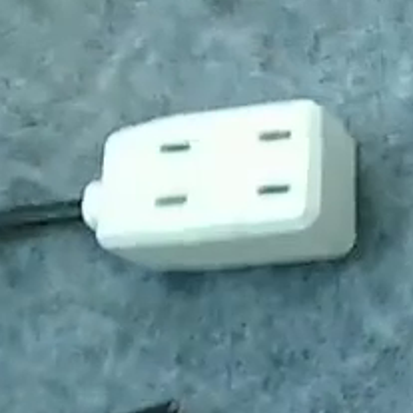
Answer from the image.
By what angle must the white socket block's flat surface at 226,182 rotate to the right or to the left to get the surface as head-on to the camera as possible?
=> turn it 33° right
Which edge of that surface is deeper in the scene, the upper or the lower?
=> upper
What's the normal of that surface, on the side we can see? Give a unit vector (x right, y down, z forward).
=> [-0.53, -0.27, -0.80]
